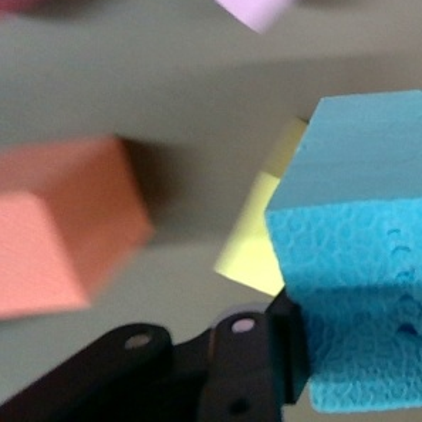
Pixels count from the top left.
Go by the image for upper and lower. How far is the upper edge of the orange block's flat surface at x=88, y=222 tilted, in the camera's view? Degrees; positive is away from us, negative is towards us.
5

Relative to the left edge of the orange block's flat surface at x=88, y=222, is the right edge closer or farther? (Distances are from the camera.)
farther

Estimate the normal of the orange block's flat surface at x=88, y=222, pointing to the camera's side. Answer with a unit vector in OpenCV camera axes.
x=0.90, y=-0.06, z=-0.43

